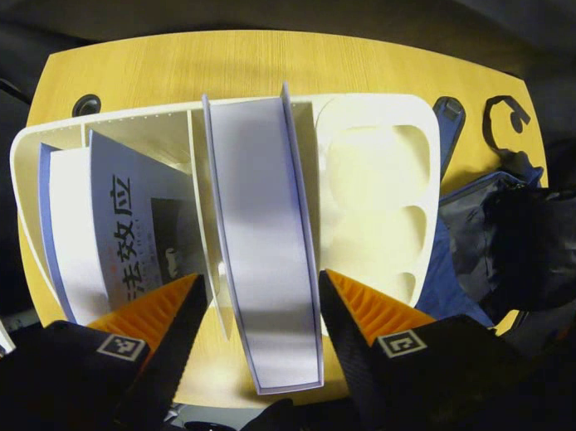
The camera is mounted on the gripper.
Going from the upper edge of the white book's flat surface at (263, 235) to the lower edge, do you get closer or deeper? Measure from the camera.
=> deeper
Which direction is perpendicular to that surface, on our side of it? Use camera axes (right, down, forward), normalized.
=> (0.09, 0.14, -0.99)
